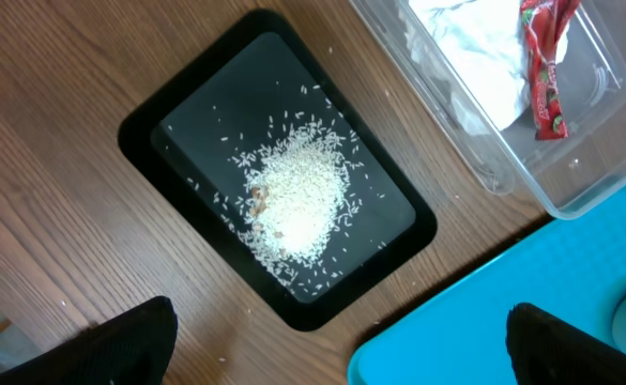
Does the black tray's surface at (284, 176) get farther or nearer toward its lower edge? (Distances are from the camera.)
farther
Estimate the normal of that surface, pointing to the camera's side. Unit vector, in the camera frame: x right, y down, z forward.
x=-0.02, y=0.20, z=-0.98
